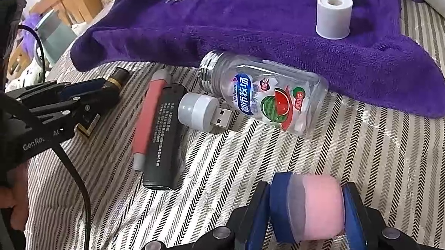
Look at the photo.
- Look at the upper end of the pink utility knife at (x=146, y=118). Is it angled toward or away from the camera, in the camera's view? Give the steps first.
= Ends: upper (x=162, y=67); lower (x=135, y=170)
Axis, lower to upper (right, down, forward): x=0.06, y=-0.86, z=0.51
Result: away
